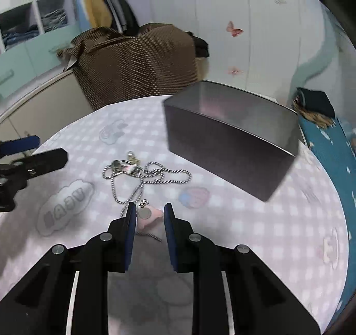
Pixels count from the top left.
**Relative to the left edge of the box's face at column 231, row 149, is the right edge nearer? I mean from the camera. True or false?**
True.

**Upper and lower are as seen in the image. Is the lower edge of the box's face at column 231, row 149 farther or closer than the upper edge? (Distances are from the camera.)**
Farther.

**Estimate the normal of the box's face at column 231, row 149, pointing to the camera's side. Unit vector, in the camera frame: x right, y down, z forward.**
x=-0.61, y=0.61, z=-0.51

